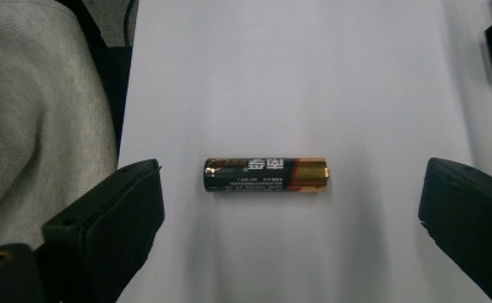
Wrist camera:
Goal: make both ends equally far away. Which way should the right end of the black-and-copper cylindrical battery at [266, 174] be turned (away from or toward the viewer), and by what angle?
turn it away from the viewer by 3°
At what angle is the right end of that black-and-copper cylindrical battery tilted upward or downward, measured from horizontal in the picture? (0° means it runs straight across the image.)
up by 1°
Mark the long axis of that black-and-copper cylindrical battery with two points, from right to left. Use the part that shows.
[328, 173] and [203, 176]
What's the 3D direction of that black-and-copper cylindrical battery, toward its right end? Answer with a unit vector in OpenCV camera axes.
x=0.99, y=-0.02, z=-0.11
